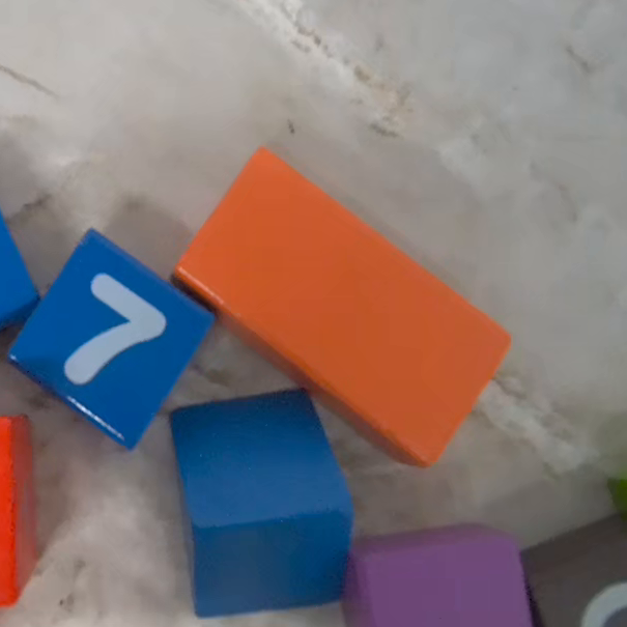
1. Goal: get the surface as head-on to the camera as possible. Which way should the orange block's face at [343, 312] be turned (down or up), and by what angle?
Turn it down by 10°.
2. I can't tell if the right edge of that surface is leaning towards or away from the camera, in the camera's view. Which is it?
Away from the camera.
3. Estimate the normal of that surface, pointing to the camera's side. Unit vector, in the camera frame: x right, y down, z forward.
(0.29, -0.16, -0.95)
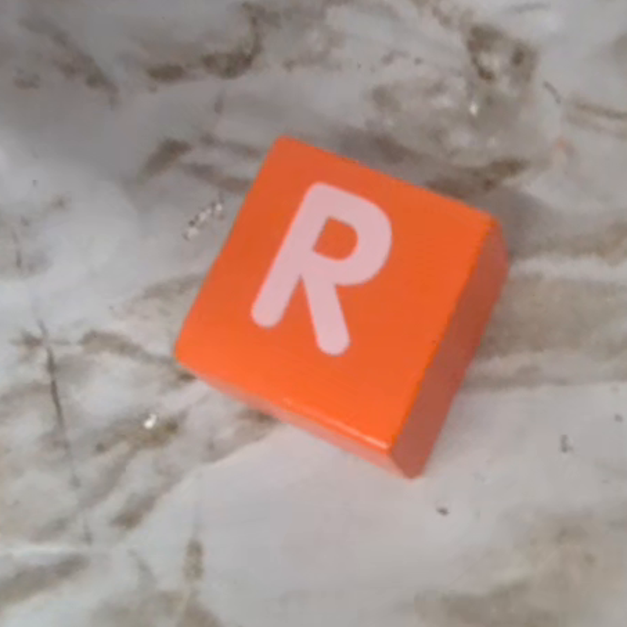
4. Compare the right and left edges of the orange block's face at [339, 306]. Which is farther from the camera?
The left edge.
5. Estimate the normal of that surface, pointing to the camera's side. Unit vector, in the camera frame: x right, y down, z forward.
(-0.29, -0.33, -0.90)
